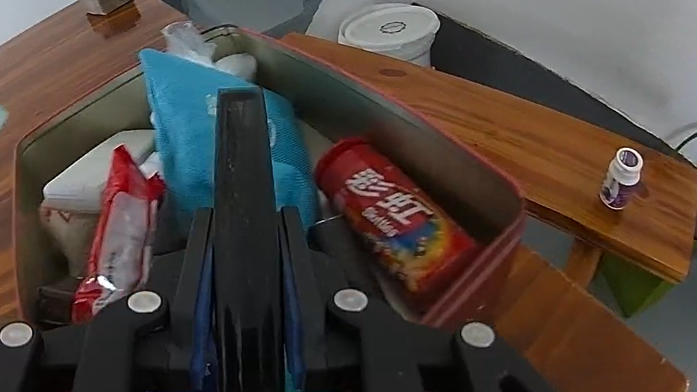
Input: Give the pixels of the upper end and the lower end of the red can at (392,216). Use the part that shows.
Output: (330,148) and (452,284)
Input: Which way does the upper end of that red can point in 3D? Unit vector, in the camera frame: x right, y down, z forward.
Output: [-0.51, -0.60, 0.62]
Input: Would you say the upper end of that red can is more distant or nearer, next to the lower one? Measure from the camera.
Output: more distant
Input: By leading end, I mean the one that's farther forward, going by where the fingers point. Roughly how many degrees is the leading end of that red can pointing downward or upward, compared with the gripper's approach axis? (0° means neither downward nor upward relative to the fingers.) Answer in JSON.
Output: {"direction": "up", "degrees": 14}
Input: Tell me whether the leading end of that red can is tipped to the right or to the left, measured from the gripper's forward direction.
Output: left
